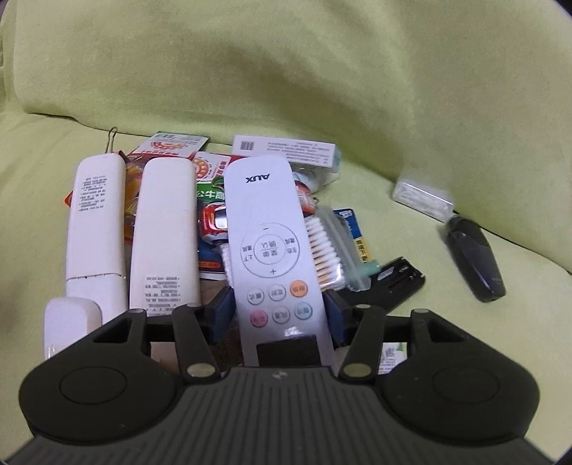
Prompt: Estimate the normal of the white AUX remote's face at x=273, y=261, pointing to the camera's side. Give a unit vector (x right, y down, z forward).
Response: (0.00, -0.46, -0.89)

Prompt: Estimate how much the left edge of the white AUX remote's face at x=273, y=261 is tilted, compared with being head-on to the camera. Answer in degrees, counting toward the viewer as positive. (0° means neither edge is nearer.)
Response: -3

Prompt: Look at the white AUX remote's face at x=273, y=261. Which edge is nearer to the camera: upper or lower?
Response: Lower.

